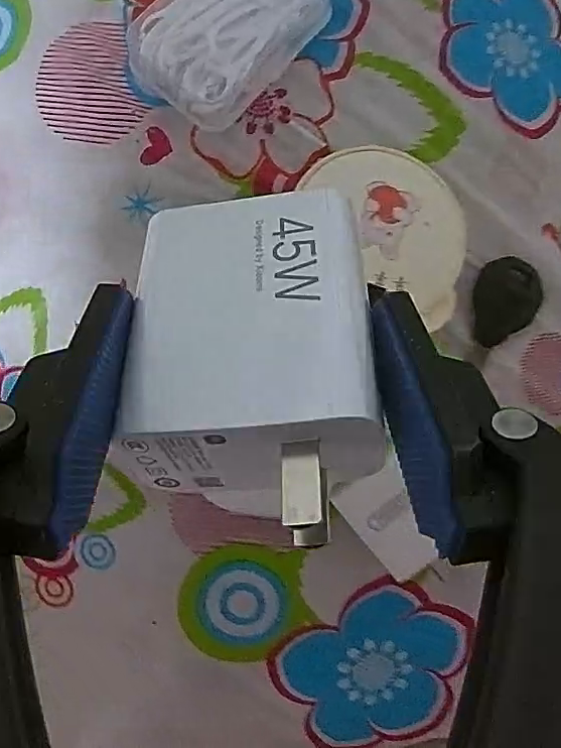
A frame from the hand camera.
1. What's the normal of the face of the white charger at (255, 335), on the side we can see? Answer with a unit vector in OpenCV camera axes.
(-0.13, -0.45, -0.88)
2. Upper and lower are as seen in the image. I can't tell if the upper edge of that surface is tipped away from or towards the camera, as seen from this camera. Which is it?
Away
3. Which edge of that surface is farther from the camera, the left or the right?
Left
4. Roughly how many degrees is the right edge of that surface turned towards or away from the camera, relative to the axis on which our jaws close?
11 degrees towards
